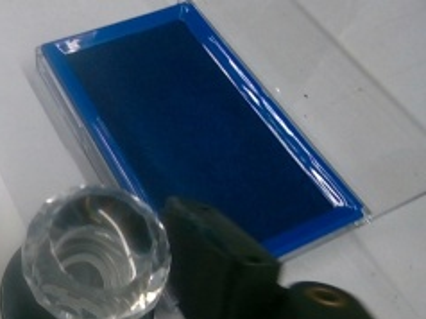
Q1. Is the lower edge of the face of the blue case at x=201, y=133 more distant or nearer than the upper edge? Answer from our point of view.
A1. nearer

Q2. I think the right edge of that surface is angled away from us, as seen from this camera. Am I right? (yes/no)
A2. yes

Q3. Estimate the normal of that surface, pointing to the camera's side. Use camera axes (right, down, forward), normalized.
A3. [0.35, -0.51, -0.78]

